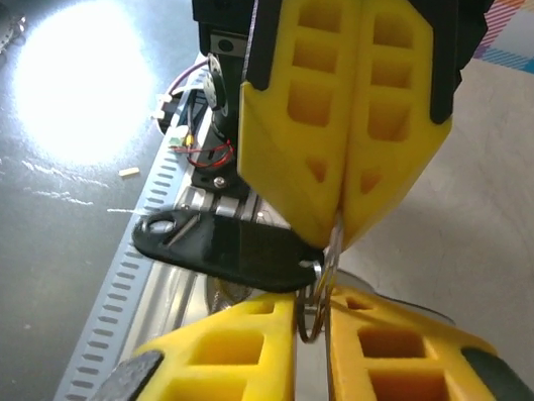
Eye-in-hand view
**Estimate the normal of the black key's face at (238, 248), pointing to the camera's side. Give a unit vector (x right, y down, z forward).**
(0.02, -0.73, -0.68)

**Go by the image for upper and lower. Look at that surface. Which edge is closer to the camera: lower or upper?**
Lower

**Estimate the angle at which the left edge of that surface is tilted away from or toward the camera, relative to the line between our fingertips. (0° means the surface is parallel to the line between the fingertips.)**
5 degrees toward

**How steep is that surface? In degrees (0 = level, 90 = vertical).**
23 degrees

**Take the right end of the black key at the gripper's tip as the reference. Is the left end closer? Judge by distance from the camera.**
Nope

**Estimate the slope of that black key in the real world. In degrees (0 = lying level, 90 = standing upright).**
11 degrees

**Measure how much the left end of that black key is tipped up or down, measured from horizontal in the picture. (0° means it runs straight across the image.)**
14 degrees up

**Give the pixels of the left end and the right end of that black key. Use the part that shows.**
(134, 227) and (321, 272)

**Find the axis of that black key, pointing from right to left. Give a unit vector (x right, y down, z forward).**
(-0.96, -0.21, 0.20)

